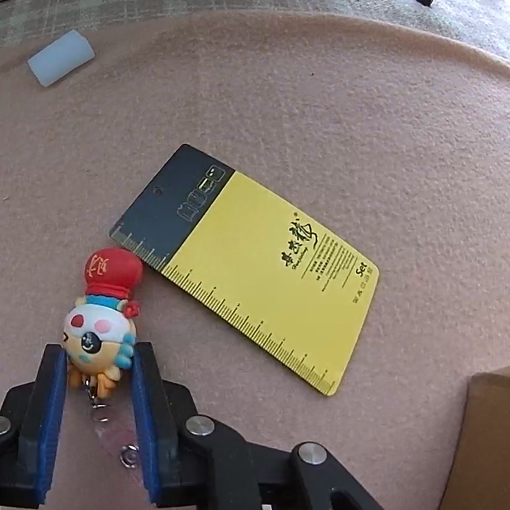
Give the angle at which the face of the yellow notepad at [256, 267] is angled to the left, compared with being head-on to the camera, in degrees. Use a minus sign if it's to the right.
-7

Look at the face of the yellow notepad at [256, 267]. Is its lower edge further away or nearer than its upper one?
nearer

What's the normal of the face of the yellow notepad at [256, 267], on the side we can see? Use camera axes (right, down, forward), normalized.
[0.11, -0.22, -0.97]

